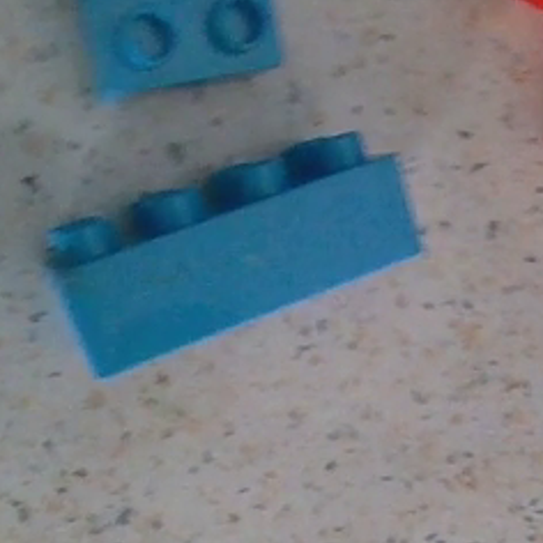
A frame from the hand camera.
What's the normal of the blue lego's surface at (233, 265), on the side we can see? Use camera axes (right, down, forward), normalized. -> x=0.29, y=0.05, z=-0.96
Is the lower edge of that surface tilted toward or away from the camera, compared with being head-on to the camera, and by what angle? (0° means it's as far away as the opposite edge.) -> 2 degrees away
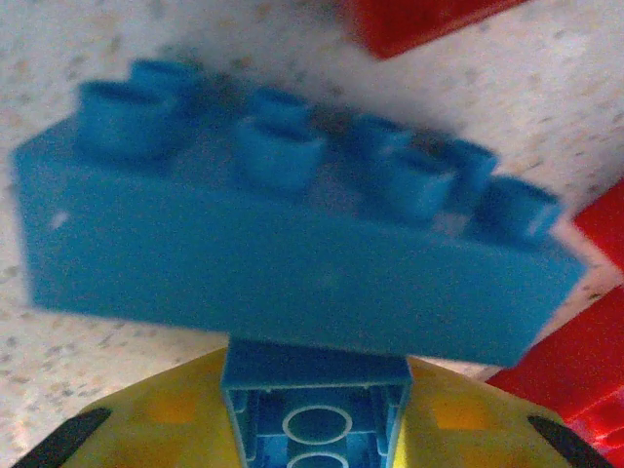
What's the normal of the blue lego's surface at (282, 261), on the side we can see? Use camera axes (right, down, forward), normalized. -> x=0.09, y=0.51, z=-0.85
